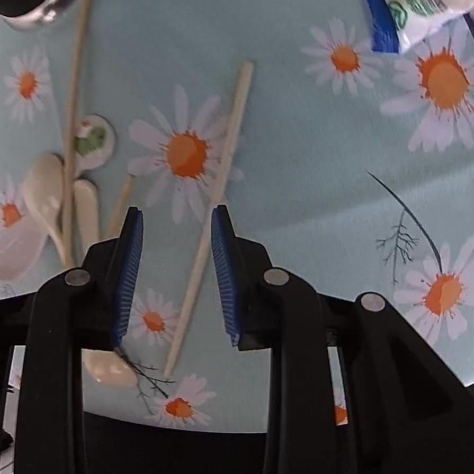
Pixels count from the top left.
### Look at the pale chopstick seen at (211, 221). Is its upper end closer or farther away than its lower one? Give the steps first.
Ends: upper (247, 61); lower (165, 377)
Axis, lower to upper (right, down, forward): x=0.25, y=-0.91, z=-0.34
Result: Closer.

